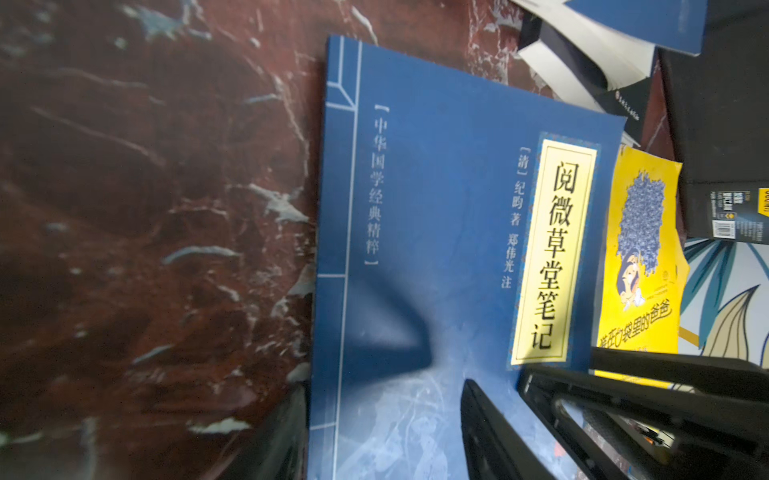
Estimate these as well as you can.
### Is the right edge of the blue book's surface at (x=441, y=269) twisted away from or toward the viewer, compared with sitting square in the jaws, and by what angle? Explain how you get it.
Normal (right, down, forward): (0.33, 0.12, -0.94)
Line between the fingertips: (1.00, 0.00, 0.00)
Result: away by 19 degrees

